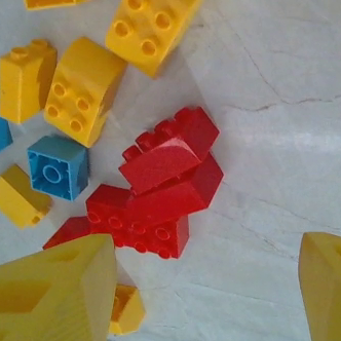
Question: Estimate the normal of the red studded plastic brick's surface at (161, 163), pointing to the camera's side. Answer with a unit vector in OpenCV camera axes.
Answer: x=-0.40, y=0.53, z=-0.75

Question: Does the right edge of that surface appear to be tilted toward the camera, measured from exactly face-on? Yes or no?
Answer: Yes

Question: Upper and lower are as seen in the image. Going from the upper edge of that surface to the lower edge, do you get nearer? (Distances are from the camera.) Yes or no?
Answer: No

